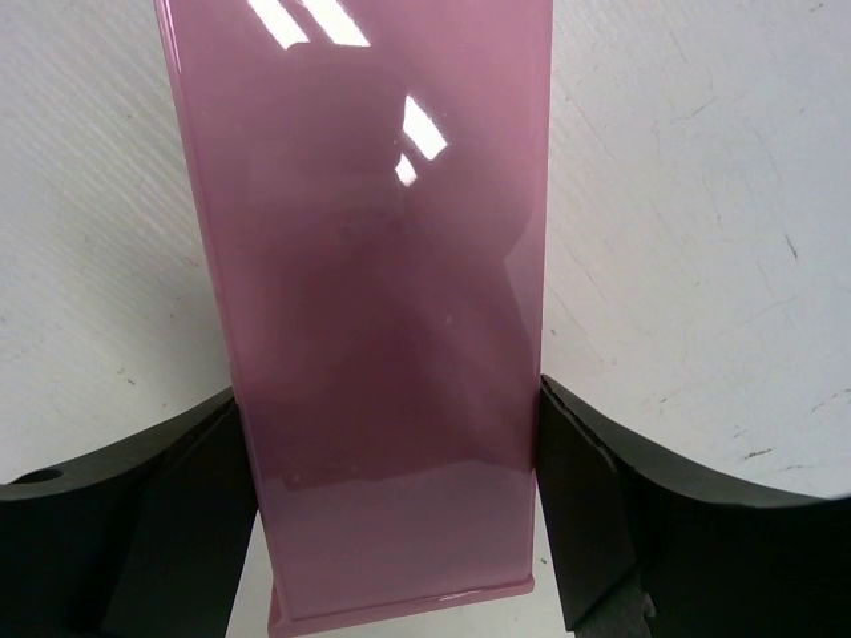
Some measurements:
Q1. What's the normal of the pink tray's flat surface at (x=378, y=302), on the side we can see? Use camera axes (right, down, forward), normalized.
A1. [0.17, 0.34, -0.93]

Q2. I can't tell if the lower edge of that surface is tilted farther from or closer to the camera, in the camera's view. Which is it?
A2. Farther from the camera

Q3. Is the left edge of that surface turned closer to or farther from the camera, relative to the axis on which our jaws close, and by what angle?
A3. Closer to the camera by 10 degrees

